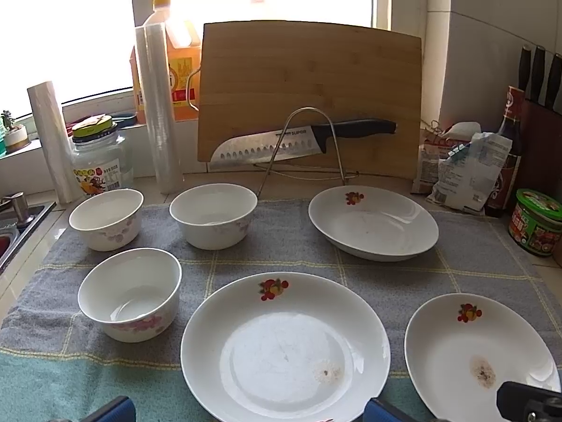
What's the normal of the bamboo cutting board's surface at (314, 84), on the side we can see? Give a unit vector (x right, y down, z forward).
[-0.08, 0.13, -0.99]
